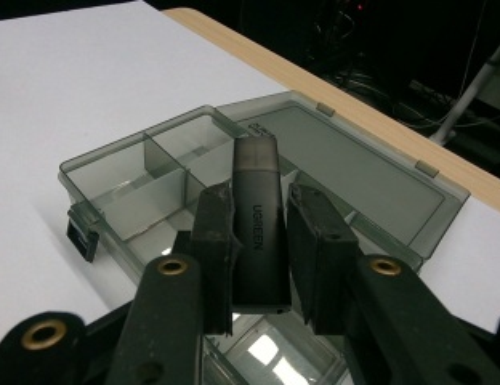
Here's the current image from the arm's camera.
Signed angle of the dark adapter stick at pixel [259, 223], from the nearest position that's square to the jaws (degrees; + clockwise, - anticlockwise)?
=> -3
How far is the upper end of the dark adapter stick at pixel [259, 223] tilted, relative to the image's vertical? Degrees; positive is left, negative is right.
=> 4
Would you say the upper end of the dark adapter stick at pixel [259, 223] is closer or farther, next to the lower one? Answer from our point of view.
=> Farther
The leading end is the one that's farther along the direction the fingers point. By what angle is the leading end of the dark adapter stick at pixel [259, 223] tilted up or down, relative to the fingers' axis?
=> Up by 50 degrees
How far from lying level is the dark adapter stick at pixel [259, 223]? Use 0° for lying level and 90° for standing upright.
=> 21 degrees
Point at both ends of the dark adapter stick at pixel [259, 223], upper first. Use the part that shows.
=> [252, 137] and [265, 313]
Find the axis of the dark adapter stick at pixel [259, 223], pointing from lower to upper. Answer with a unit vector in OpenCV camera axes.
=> (-0.06, -0.93, 0.37)
